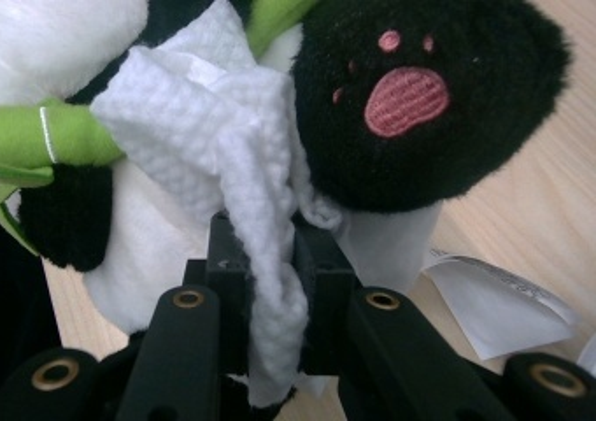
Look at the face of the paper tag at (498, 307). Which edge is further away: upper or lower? The upper edge
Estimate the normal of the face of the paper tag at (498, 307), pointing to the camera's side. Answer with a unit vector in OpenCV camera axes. [0.06, -0.41, -0.91]
